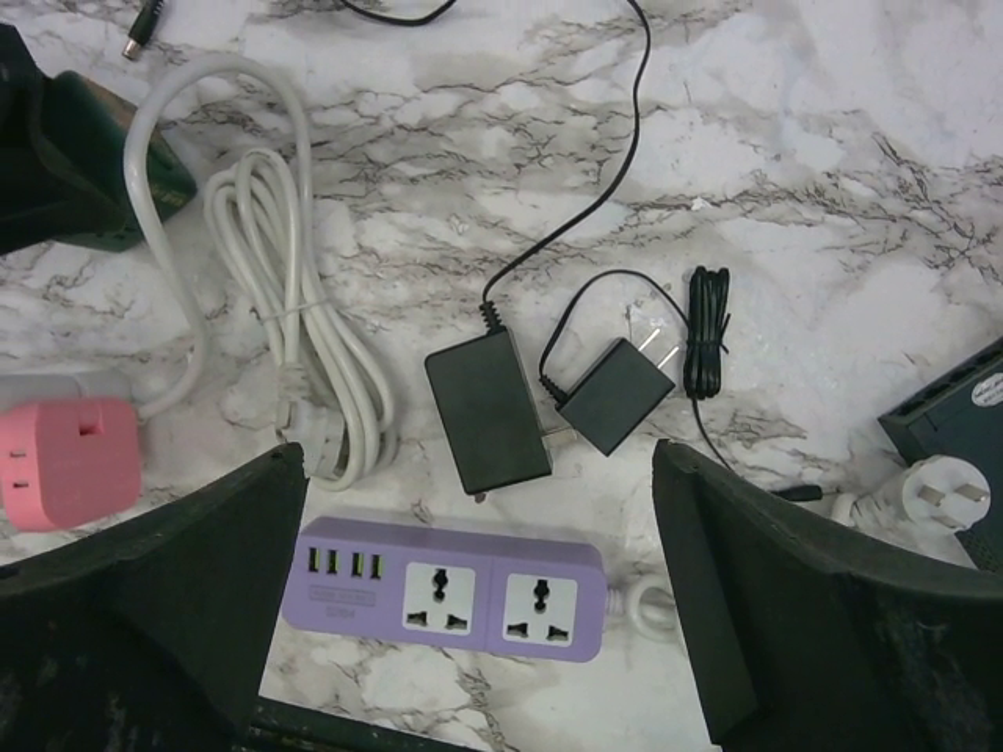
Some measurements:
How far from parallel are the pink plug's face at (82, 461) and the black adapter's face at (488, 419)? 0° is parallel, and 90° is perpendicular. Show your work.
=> Normal (right, down, forward): [0.99, -0.10, -0.09]
Other normal: [-0.09, 0.06, -0.99]
Result: 90 degrees
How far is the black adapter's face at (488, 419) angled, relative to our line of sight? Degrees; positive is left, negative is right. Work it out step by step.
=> Normal (right, down, forward): [-0.09, 0.06, -0.99]
Result: 6
